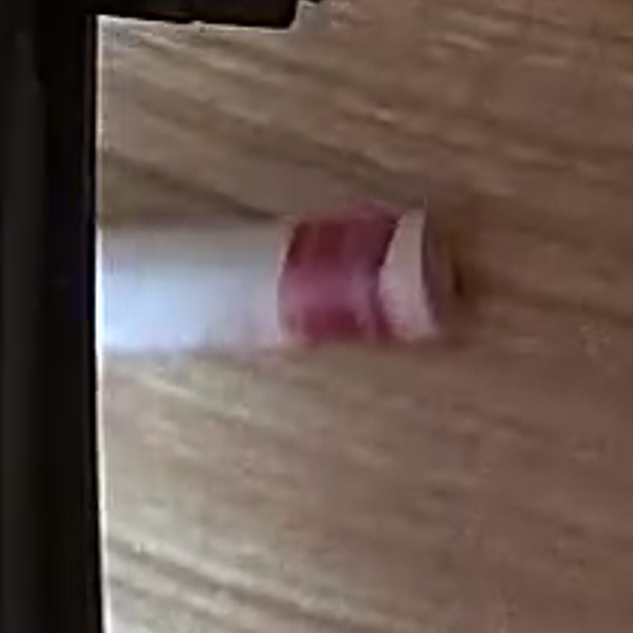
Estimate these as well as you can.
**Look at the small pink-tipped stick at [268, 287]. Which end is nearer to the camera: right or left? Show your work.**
Ends: right [446, 268]; left [89, 298]
Axis, left to right (right, down, forward): [0.90, -0.12, -0.42]
Result: Right.

